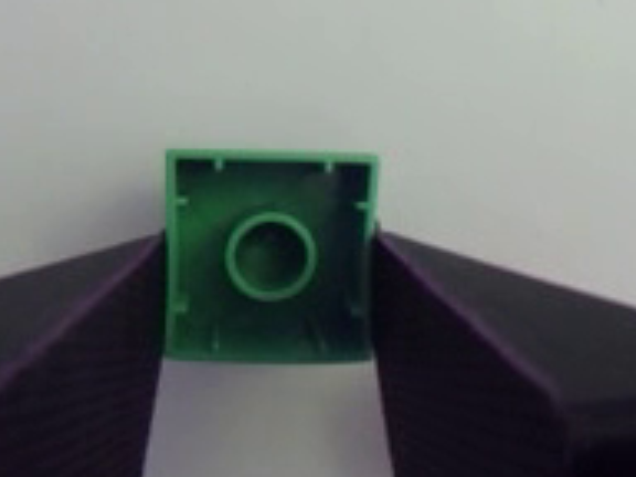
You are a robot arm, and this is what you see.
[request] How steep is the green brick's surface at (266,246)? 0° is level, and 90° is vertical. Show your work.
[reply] Normal (right, down, forward): x=0.05, y=0.15, z=-0.99
Up: x=0.05, y=0.12, z=-0.99
Result: 2 deg
